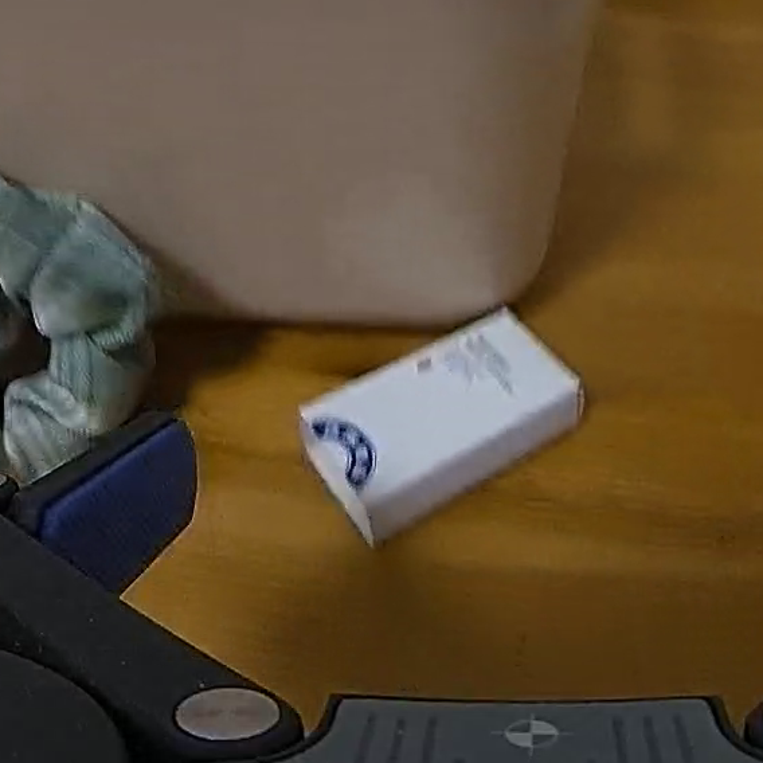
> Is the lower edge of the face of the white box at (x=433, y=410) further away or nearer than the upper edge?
nearer
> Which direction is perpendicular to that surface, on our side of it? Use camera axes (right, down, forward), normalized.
[-0.06, -0.61, -0.79]
